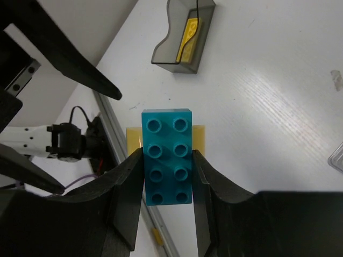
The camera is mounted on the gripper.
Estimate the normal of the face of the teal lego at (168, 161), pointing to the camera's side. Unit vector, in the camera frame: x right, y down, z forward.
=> x=0.03, y=0.12, z=-0.99
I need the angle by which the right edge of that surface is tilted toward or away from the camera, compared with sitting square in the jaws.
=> 4 degrees away
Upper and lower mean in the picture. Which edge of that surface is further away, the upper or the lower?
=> lower
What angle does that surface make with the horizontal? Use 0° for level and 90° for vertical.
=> 45 degrees
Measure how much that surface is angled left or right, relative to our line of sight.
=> 1 degree right
